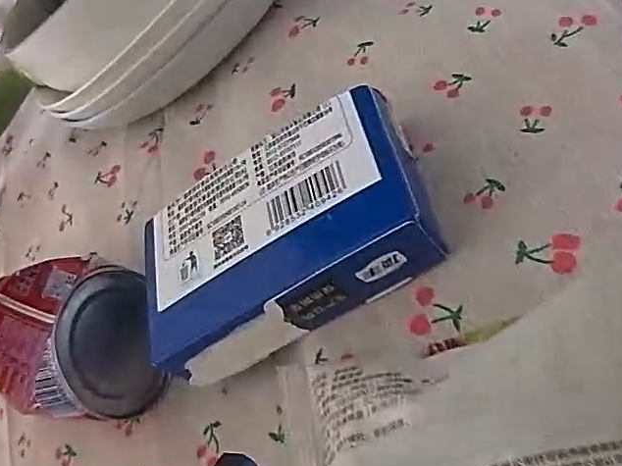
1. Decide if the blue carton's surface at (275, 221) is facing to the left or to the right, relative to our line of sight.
Left
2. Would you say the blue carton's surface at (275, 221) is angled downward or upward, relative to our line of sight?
Up
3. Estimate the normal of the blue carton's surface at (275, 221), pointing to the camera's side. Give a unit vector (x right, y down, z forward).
[-0.51, -0.44, -0.73]
